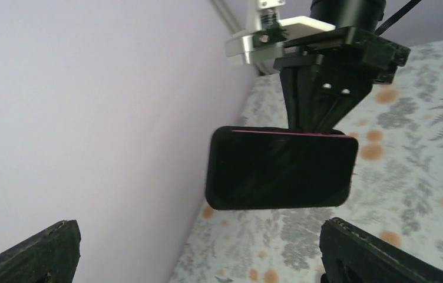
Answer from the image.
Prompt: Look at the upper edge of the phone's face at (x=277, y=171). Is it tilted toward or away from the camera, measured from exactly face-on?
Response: Toward the camera.

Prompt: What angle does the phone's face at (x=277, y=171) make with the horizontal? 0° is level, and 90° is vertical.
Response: 72°.

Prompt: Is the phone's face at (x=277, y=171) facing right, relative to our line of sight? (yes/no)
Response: Yes.

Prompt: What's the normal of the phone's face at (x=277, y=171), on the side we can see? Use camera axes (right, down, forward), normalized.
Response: [0.33, 0.18, -0.93]

